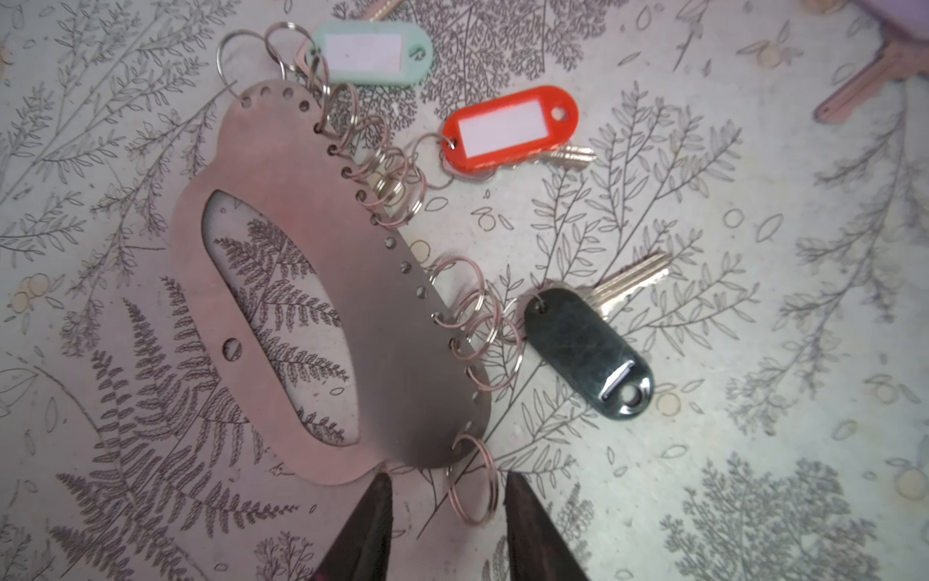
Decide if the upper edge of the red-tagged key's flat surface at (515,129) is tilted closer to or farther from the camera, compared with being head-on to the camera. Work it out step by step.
Normal (right, down, forward): (-0.02, -0.16, -0.99)
Result: Farther from the camera.
